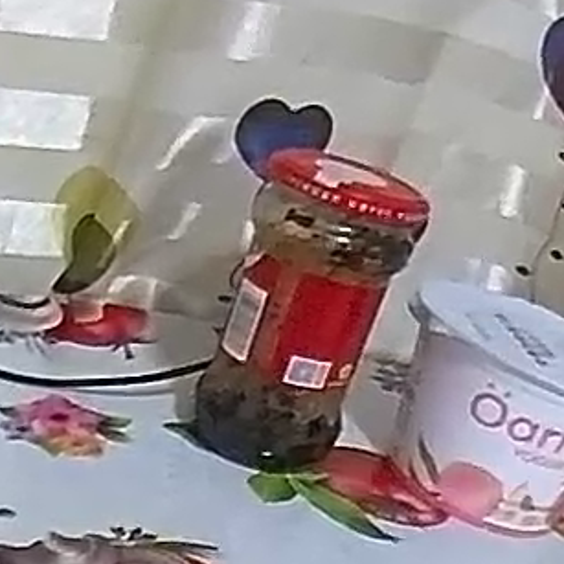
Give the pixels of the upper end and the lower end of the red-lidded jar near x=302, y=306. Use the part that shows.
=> x=350, y=146 and x=254, y=468
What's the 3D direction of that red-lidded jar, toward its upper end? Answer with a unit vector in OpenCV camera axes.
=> [0.25, -0.92, -0.30]
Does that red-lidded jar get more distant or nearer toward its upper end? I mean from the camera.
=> nearer
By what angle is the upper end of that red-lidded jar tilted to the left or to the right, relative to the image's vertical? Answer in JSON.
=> {"direction": "right", "degrees": 17}
